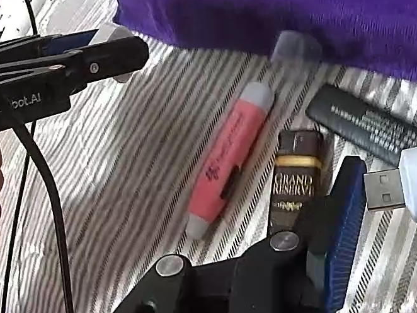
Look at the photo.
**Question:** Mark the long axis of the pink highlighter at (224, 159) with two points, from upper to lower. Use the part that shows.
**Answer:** (261, 82) and (193, 238)

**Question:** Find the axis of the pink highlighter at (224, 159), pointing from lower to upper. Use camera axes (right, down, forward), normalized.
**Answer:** [0.44, -0.89, 0.11]

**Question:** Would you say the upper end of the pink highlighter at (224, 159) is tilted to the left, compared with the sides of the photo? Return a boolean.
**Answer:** False

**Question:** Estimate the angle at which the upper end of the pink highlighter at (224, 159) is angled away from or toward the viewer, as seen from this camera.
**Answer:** 7 deg away from the viewer.

